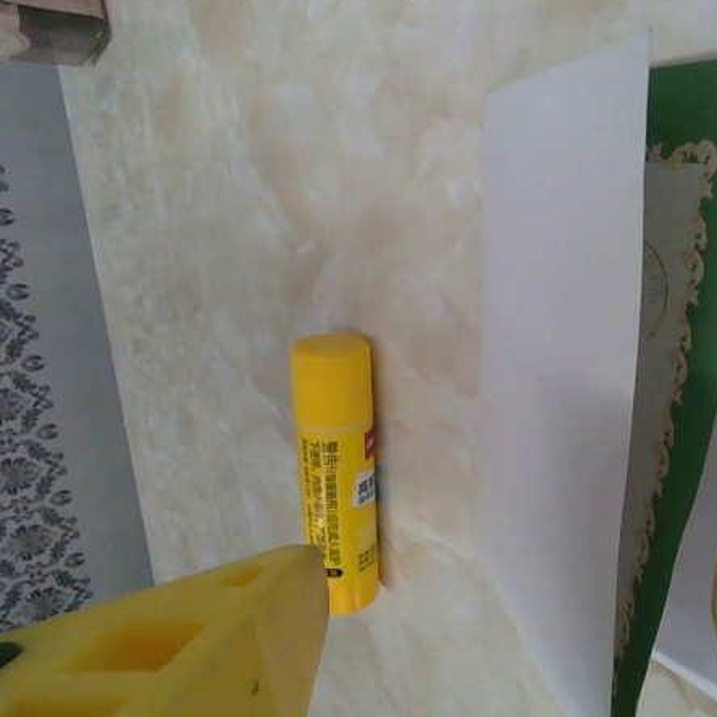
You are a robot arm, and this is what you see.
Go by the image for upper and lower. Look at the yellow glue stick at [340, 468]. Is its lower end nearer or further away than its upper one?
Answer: further away
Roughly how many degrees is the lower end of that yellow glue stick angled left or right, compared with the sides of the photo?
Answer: right by 5 deg
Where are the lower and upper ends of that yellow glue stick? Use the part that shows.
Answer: [352, 611] and [328, 334]
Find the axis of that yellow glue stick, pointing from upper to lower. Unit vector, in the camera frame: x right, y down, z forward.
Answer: (0.07, 0.96, 0.29)
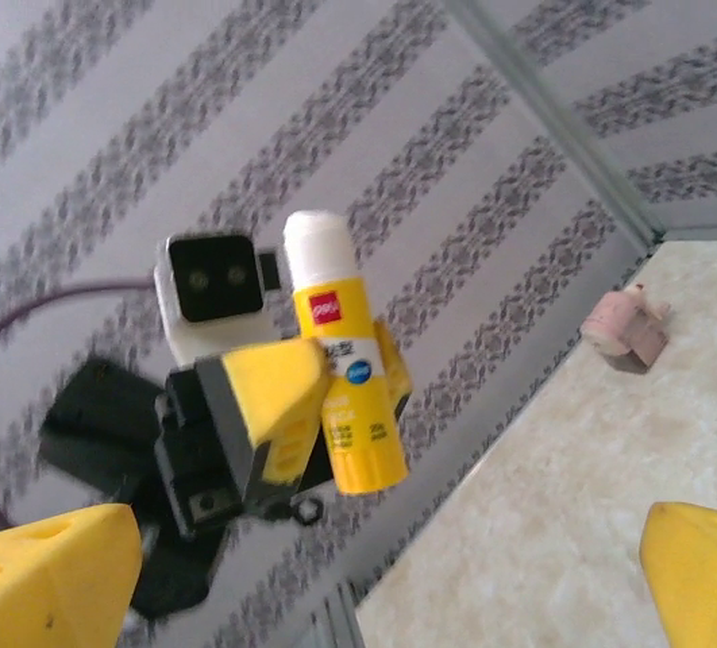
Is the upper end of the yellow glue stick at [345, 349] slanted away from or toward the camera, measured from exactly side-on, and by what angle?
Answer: 0 deg
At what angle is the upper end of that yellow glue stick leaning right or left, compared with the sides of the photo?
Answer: left by 12 deg
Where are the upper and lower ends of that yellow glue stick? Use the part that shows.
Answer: [314, 208] and [376, 490]
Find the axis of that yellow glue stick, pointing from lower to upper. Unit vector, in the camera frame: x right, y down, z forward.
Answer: (-0.22, -0.98, 0.04)
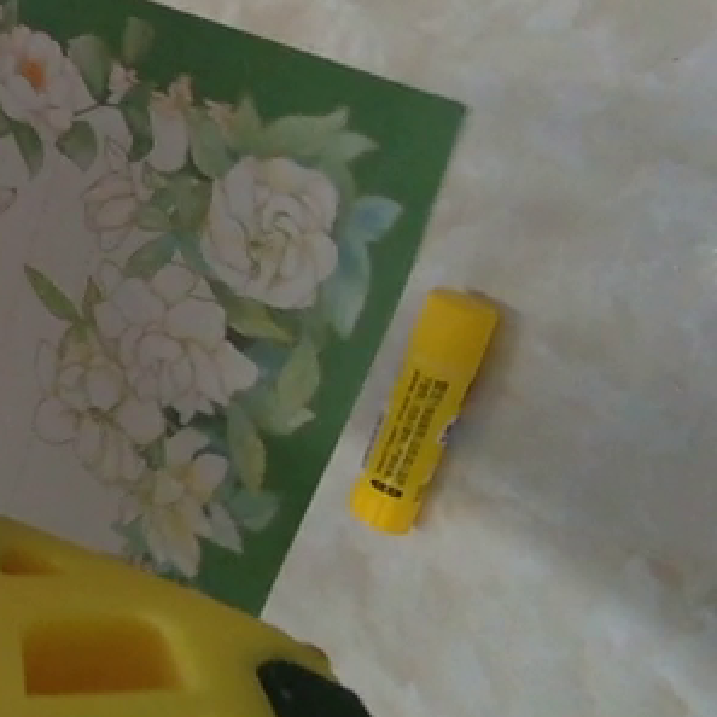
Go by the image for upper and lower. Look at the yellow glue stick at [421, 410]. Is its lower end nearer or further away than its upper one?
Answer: further away
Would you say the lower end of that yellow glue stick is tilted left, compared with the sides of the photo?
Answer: yes
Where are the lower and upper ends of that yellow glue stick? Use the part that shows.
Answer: [373, 526] and [468, 293]
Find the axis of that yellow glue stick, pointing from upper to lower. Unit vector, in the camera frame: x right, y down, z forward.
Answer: (-0.34, 0.90, 0.29)
